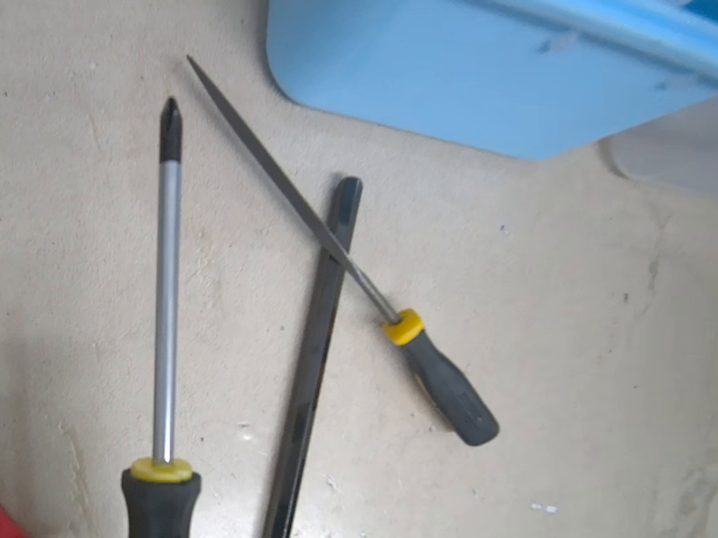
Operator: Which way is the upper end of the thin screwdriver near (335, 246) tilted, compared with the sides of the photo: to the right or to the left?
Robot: to the left
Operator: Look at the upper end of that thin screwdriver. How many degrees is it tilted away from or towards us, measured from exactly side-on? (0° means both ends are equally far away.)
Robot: 14° towards us
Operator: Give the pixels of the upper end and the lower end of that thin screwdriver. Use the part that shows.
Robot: (185, 61) and (491, 439)
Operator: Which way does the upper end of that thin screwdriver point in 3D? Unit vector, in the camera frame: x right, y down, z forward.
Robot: [-0.61, -0.75, -0.26]
